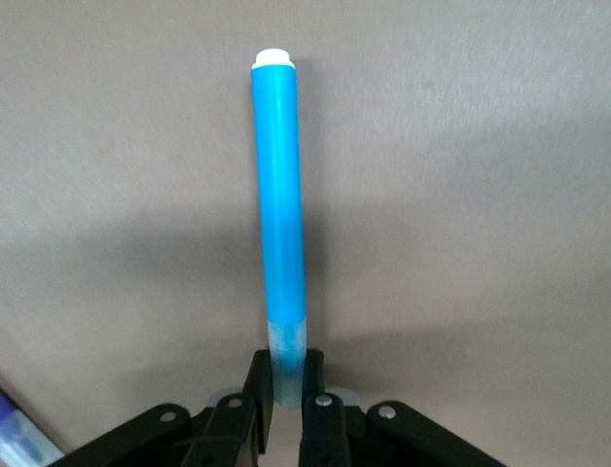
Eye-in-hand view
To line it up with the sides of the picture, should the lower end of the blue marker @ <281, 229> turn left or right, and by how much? turn it left by 3°
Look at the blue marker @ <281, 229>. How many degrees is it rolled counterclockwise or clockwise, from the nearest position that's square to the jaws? counterclockwise by 1°
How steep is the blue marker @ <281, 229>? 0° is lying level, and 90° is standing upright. 5°
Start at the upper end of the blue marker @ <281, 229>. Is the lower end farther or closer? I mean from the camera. farther
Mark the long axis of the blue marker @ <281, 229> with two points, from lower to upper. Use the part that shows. <290, 407> and <273, 49>
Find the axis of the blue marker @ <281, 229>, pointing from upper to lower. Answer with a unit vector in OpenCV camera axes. x=0.03, y=0.97, z=0.25
